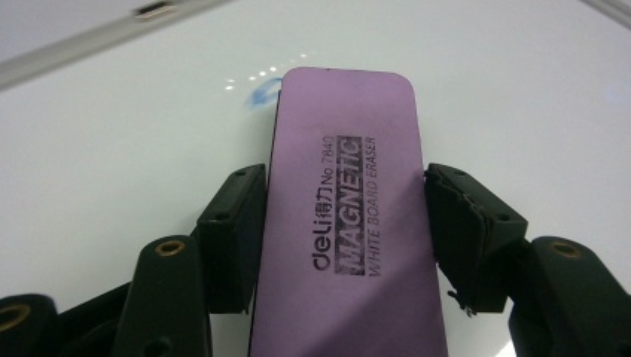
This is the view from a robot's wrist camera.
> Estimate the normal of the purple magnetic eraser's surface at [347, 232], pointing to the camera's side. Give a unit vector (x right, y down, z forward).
(0.07, -0.43, -0.90)
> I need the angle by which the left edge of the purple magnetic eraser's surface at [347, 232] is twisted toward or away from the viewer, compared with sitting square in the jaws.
Toward the viewer by 4°
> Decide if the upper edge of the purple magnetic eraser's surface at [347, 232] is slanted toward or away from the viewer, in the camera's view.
Away from the viewer
